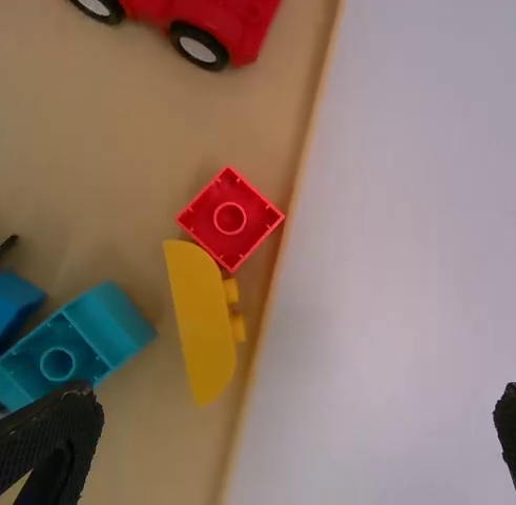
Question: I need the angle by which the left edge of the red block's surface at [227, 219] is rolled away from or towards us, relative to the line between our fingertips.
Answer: Towards us by 10°.

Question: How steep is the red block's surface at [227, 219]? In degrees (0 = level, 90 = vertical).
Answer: 6°.

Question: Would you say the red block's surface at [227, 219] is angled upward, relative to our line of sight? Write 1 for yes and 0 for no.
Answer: 1

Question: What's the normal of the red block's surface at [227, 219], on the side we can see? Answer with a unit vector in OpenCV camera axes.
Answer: x=0.09, y=-0.11, z=-0.99

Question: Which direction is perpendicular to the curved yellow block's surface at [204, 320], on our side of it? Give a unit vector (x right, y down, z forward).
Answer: x=0.06, y=-0.03, z=-1.00

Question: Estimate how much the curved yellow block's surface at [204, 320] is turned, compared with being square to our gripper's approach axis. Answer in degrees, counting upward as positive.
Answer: 27

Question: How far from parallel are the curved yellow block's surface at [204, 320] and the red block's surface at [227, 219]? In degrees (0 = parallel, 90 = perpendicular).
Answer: 5°.

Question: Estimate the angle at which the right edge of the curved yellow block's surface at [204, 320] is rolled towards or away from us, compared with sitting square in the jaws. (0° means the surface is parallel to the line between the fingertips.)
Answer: Away from us by 9°.

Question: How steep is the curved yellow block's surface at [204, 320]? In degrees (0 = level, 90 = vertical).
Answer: 2°.

